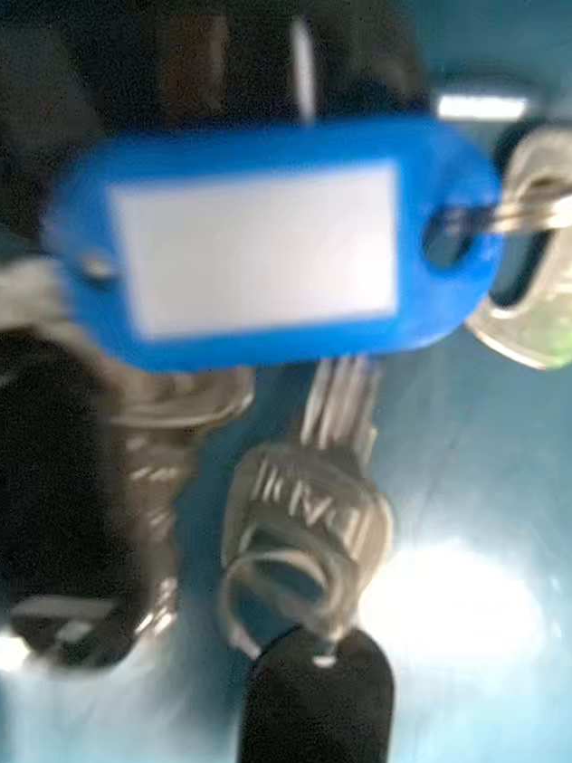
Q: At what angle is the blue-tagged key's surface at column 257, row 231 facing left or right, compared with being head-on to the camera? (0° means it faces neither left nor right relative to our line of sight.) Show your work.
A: Normal (right, down, forward): [0.06, 0.06, -1.00]
Result: right by 1°
